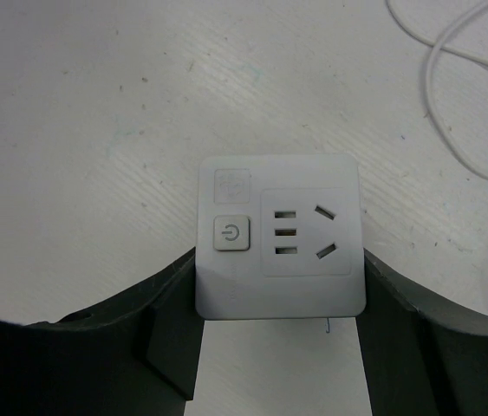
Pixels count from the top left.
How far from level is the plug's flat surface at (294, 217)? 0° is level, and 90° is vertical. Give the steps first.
Normal (right, down, forward): x=-0.11, y=-0.12, z=-0.99
Up: x=-0.17, y=0.04, z=-0.99
Result: 10 degrees
